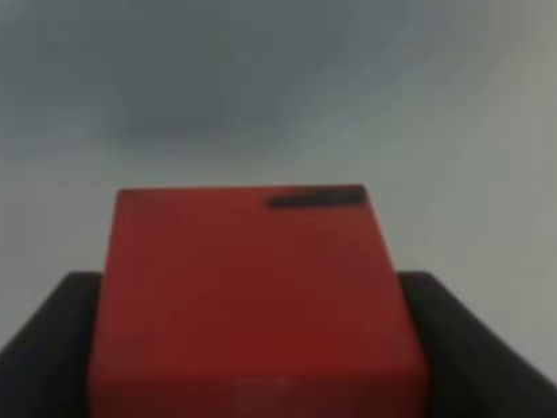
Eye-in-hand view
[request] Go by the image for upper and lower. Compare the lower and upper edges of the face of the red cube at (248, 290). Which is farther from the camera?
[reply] Upper.
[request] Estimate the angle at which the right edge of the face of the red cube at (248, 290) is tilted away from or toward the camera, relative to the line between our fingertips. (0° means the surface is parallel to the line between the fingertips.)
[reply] Away by 1 deg.
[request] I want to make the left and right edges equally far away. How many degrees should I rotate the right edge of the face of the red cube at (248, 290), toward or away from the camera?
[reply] Turn it toward the camera by 2 deg.
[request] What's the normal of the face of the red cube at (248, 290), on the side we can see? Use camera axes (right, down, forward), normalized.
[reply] (0.04, -0.82, -0.57)
